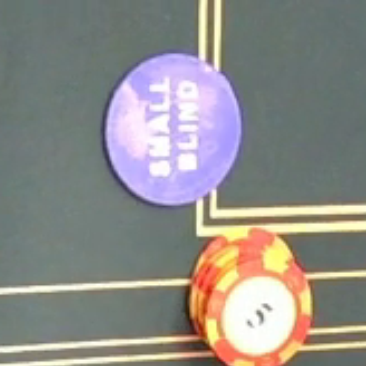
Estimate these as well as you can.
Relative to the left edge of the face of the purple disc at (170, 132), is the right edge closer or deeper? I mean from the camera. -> deeper
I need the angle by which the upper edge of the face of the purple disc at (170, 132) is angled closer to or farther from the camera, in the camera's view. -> farther from the camera by 4°
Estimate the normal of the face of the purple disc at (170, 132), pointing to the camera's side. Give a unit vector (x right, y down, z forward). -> (0.29, -0.02, -0.96)
